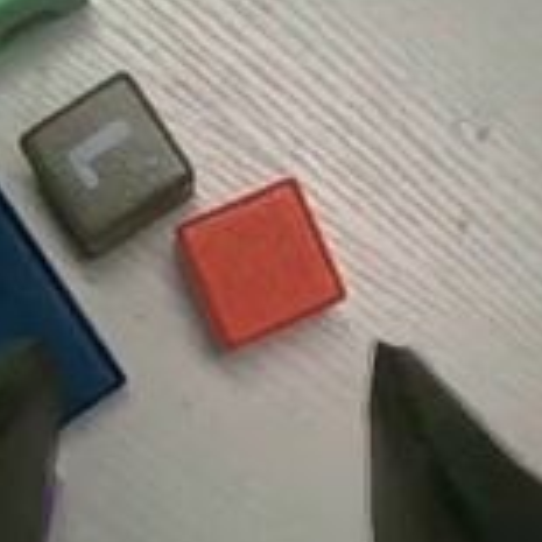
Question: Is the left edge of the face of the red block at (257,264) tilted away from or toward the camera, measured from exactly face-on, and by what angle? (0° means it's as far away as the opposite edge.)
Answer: 3 degrees toward

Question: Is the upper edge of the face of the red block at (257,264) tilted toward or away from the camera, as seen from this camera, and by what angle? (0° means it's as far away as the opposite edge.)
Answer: 5 degrees away

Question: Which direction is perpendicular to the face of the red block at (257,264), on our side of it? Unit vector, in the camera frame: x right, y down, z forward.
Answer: (0.06, -0.09, -0.99)

